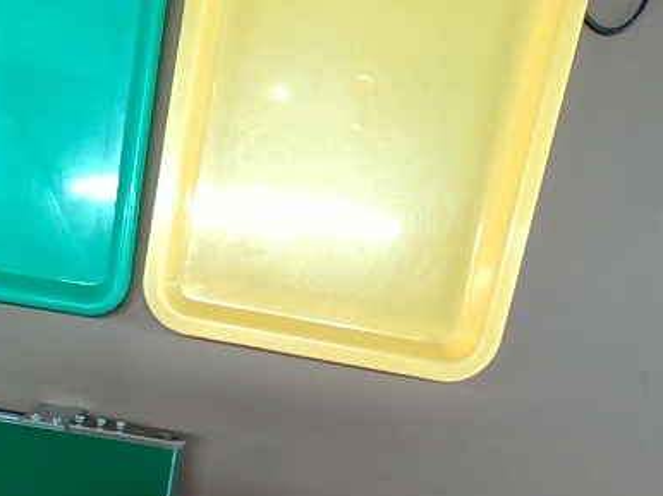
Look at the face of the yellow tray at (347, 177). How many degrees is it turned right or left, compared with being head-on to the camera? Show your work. Normal (right, down, forward): (0.13, -0.04, -0.99)
Result: Right by 9°.
